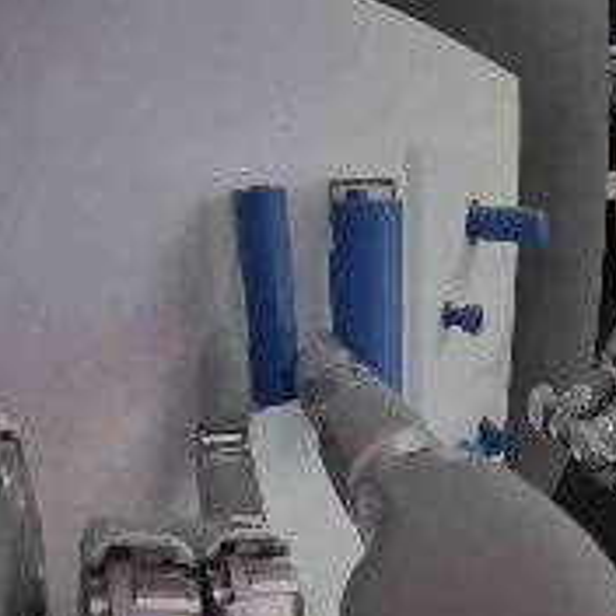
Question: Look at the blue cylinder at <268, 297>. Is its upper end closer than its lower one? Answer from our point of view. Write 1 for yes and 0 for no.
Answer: 1

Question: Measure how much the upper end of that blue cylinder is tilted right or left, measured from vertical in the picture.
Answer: 3° left

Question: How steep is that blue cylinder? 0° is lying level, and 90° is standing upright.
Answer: 2°

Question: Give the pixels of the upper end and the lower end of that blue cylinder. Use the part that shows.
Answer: <262, 187> and <275, 405>

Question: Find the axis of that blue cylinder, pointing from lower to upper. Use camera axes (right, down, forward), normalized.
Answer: [-0.05, -0.98, -0.18]

